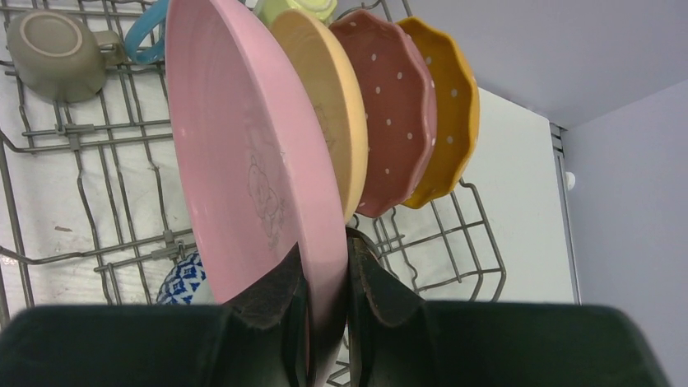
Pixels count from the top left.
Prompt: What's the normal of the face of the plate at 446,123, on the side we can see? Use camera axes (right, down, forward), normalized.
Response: [-0.78, 0.19, -0.59]

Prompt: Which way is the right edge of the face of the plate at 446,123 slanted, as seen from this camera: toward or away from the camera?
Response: Toward

